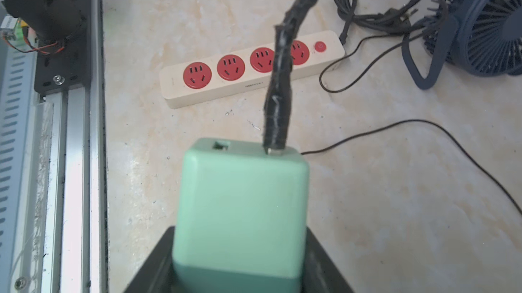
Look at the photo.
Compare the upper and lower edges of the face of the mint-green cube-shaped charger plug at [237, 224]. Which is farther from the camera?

lower

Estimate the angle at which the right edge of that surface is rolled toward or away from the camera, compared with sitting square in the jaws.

1 deg toward

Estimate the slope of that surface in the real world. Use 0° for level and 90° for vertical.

23 deg

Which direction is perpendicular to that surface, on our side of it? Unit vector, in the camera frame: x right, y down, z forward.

x=0.08, y=0.16, z=-0.98

